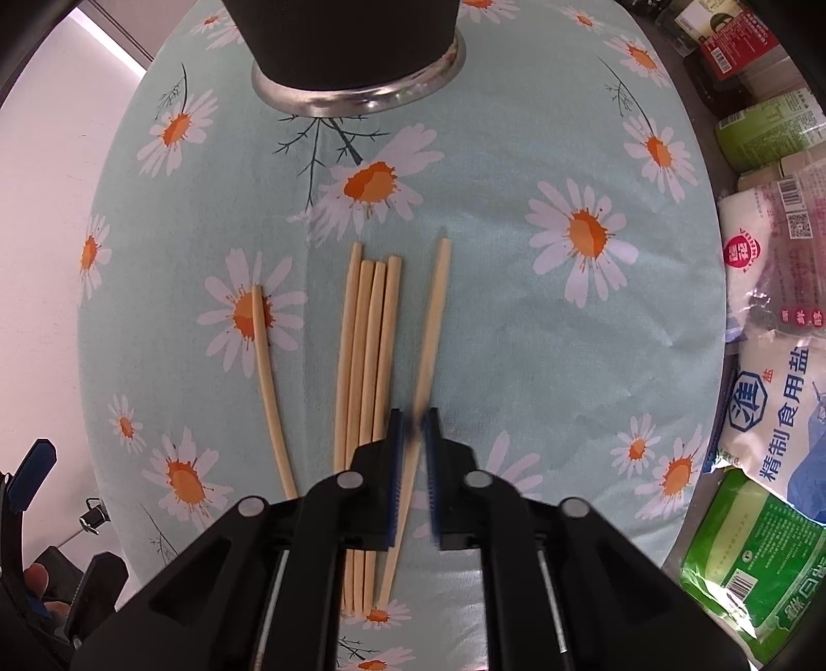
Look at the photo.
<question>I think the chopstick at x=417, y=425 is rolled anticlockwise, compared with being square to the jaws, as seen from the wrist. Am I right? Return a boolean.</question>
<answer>false</answer>
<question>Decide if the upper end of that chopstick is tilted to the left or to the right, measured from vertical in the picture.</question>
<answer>to the right</answer>
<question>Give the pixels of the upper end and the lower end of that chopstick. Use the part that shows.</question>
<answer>x=446, y=238 and x=383, y=608</answer>
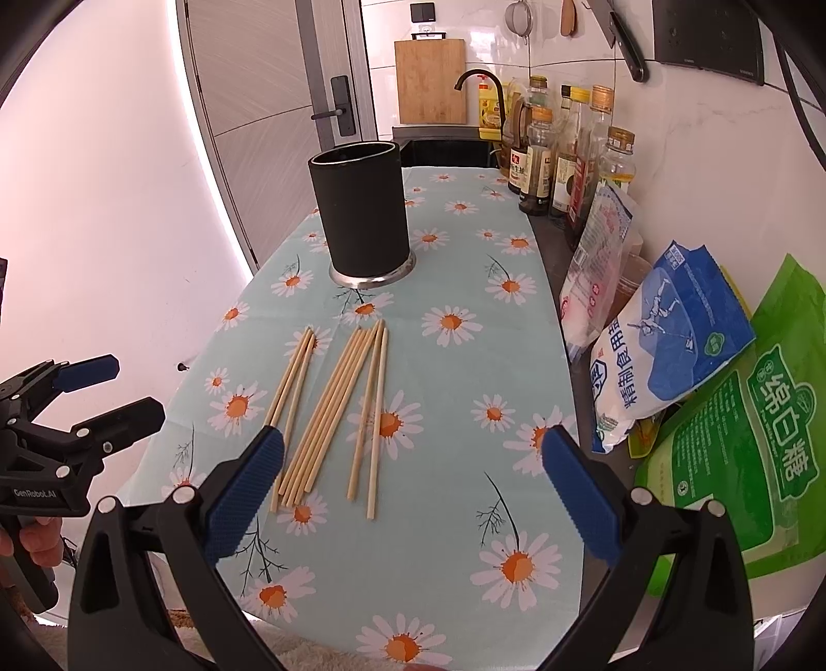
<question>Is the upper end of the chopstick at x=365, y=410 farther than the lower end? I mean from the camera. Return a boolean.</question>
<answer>true</answer>
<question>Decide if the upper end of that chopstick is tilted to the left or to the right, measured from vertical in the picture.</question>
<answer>to the right</answer>
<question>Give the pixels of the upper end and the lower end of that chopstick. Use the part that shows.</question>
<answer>x=382, y=319 and x=350, y=500</answer>
